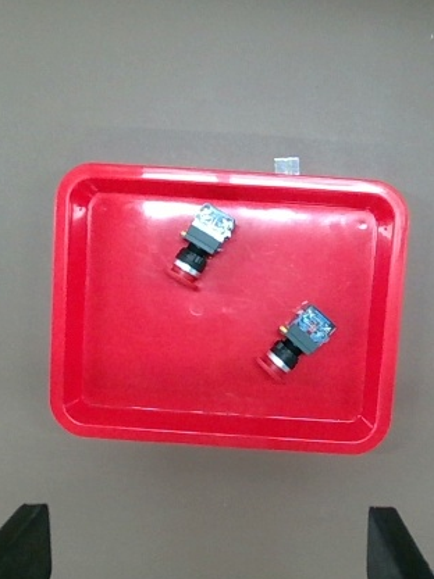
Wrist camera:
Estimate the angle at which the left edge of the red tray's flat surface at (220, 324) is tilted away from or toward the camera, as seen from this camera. Away from the camera by 3°.
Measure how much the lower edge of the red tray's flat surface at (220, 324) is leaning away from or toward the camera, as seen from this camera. Away from the camera by 7°.
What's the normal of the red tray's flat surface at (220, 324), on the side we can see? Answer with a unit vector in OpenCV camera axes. x=-0.07, y=0.05, z=-1.00
